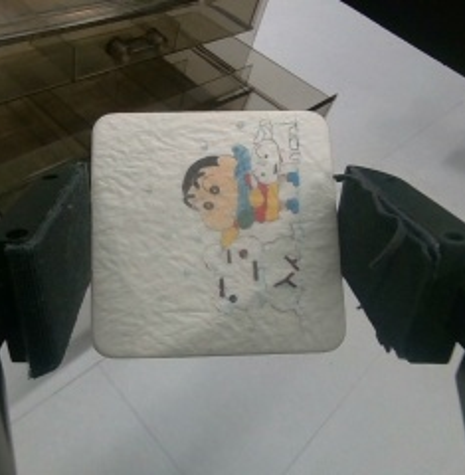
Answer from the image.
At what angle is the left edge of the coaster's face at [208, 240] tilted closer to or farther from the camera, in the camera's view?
4° closer to the camera

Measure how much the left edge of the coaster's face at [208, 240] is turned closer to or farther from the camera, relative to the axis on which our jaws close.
1° closer to the camera

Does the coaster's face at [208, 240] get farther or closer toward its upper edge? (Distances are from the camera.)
farther

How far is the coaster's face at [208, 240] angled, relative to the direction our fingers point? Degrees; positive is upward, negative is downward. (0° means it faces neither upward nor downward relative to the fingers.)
29

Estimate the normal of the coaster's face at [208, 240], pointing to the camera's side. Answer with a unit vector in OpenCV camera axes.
(0.13, -0.19, -0.97)

